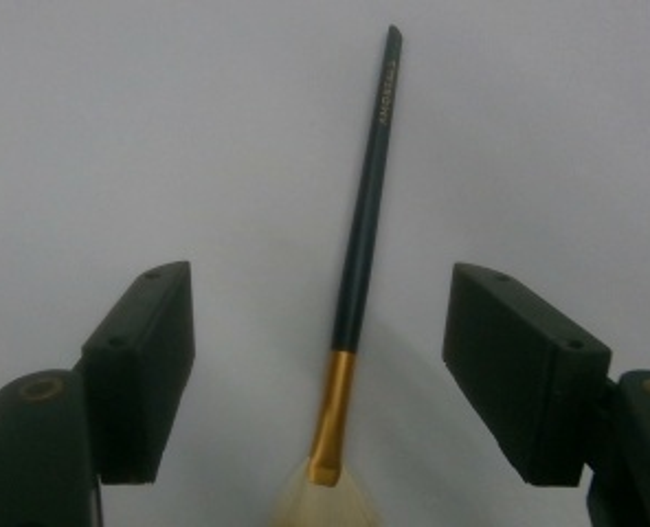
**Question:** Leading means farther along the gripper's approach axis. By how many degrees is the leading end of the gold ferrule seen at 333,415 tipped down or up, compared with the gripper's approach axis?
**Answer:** 60 deg up

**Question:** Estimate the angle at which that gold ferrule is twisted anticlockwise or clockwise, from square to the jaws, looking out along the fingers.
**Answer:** 13 deg clockwise

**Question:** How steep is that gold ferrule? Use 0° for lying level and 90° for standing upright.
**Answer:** 0 deg

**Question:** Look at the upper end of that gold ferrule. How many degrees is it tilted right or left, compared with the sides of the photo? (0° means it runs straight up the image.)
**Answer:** 10 deg right

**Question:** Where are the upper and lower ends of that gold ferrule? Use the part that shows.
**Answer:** 344,351 and 320,485

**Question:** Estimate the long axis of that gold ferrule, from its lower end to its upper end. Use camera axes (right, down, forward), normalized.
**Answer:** (0.18, -0.96, 0.22)

